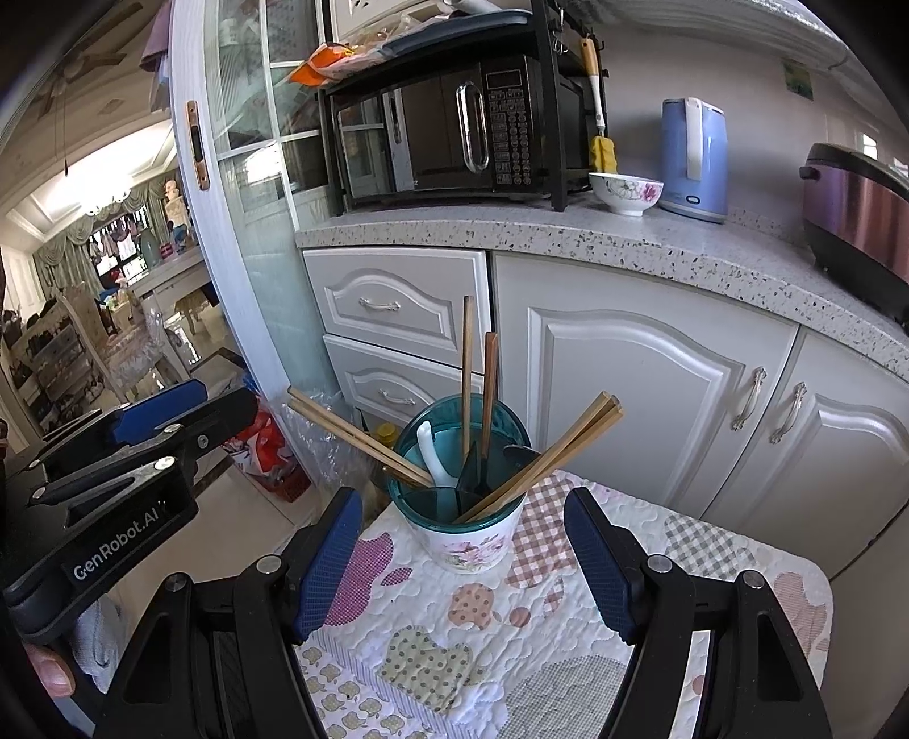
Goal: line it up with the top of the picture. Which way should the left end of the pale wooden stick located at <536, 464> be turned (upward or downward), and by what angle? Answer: Turn it 39 deg up
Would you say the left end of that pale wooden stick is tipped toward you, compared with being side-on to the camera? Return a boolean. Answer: False
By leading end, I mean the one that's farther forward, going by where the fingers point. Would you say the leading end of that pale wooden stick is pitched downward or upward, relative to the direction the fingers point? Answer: Down
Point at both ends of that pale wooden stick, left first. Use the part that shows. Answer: <456, 525> and <613, 398>
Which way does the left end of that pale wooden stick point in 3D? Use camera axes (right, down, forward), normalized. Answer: x=-0.36, y=0.63, z=0.69
